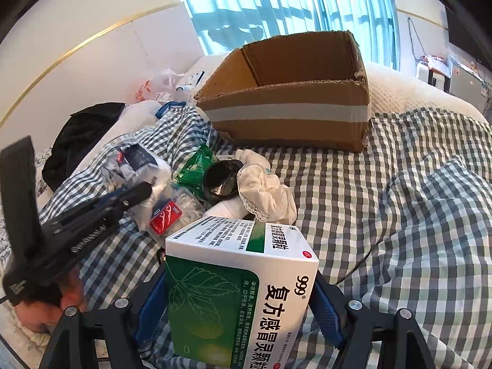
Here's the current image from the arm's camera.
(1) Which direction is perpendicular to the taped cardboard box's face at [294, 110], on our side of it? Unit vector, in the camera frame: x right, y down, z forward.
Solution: x=-0.31, y=0.86, z=-0.41
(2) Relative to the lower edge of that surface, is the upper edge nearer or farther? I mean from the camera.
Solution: Nearer
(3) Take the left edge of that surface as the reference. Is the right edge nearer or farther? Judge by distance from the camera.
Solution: Nearer
